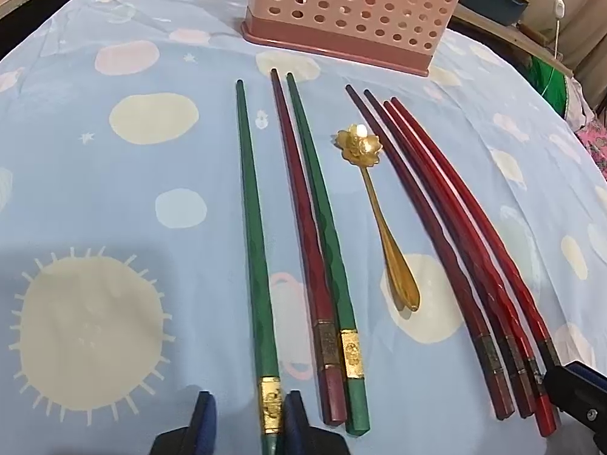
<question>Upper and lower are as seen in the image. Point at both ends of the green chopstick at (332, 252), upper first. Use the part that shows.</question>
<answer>(287, 73) and (362, 435)</answer>
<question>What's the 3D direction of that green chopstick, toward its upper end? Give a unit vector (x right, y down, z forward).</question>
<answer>(-0.13, -0.77, 0.62)</answer>
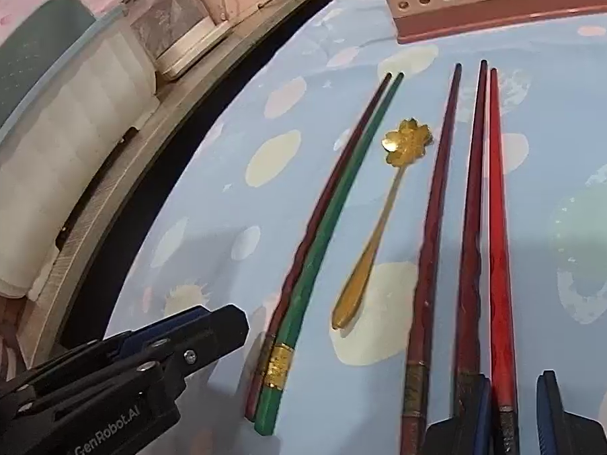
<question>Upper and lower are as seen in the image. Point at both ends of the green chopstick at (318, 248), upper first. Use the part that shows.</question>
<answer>(401, 72) and (262, 435)</answer>
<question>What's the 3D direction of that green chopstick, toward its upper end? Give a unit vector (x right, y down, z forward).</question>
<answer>(0.35, -0.79, 0.50)</answer>
